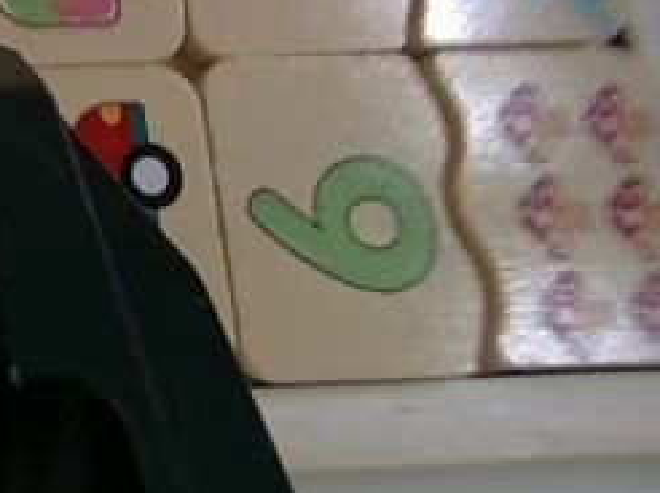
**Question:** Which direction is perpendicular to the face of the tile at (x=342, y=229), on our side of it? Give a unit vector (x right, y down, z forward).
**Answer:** (0.47, -0.10, -0.88)

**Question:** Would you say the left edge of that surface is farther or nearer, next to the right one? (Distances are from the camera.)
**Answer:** nearer

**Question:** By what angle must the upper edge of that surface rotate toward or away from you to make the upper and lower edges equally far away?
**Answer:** turn it toward me by 7 degrees

